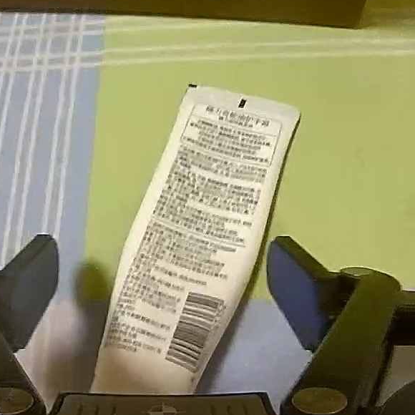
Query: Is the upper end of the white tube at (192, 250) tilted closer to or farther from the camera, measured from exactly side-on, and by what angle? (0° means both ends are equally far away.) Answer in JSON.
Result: {"direction": "farther", "degrees": 19}
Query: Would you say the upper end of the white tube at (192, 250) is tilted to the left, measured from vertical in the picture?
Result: No
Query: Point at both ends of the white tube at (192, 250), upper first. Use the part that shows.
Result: (250, 90) and (130, 407)
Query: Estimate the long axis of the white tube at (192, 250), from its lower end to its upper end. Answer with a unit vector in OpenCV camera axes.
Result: [0.32, -0.87, 0.38]
